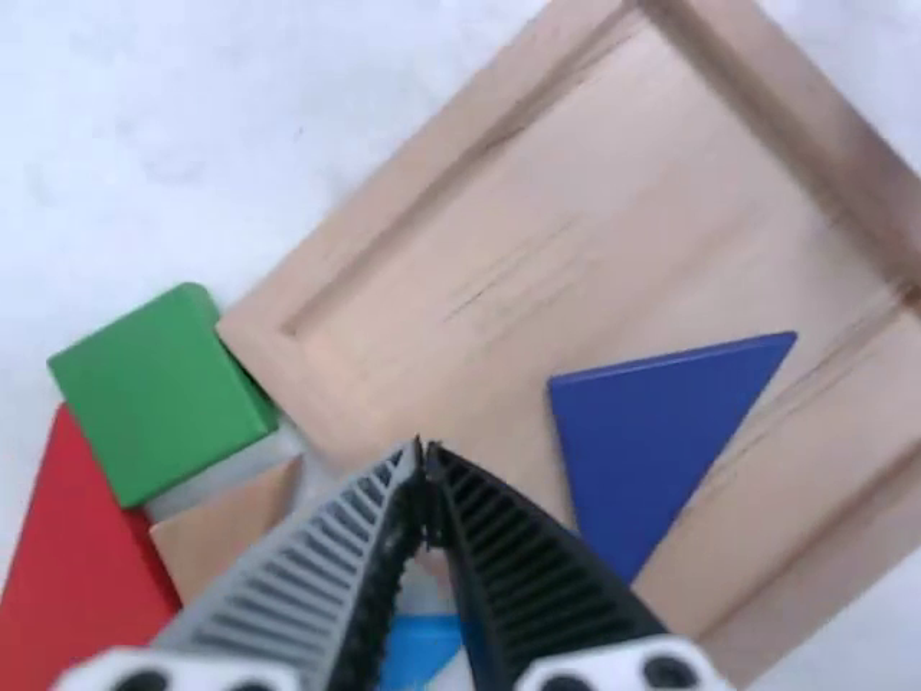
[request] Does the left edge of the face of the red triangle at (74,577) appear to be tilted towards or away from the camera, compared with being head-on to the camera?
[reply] Away.
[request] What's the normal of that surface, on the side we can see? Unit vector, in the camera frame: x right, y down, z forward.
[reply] [-0.17, 0.02, -0.99]
